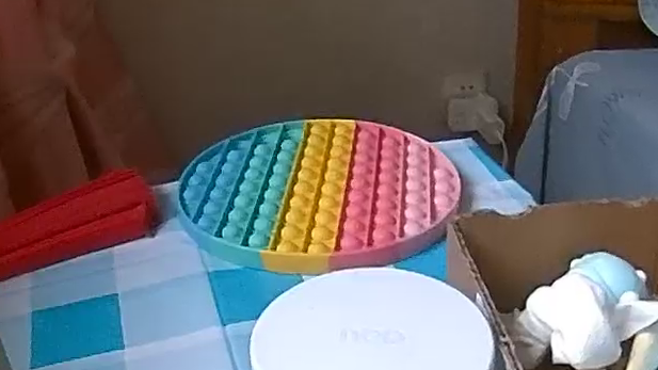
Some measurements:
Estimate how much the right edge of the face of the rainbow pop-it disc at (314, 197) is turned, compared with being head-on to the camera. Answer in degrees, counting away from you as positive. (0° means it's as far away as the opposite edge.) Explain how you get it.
Normal (right, down, forward): [-0.03, -0.87, -0.49]
Result: -5
